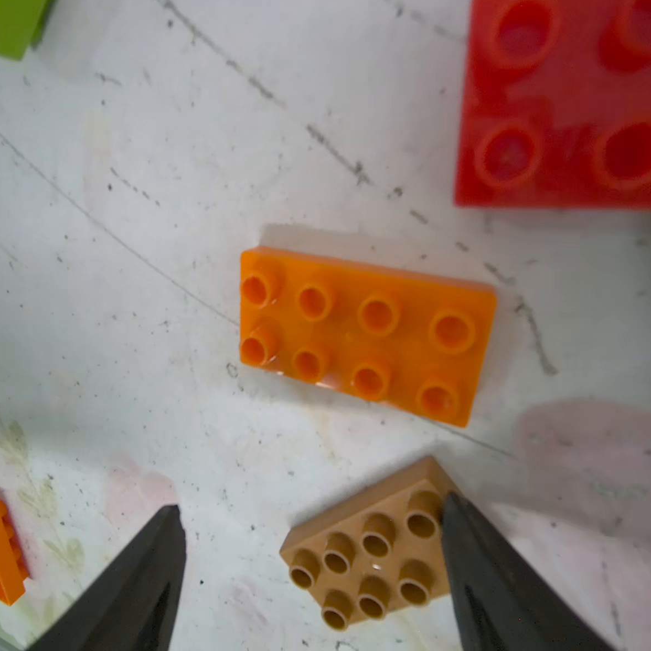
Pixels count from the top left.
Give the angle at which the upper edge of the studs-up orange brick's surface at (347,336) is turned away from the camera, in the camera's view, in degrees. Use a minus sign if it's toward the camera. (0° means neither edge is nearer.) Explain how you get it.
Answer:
Normal (right, down, forward): [-0.37, 0.29, -0.88]
Result: -20
